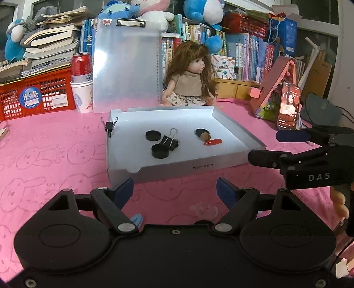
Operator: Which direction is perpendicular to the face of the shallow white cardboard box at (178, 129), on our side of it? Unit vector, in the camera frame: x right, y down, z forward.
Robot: [0.11, -0.82, -0.56]
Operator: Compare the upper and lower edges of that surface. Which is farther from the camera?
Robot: upper
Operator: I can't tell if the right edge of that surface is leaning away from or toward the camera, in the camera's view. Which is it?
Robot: away
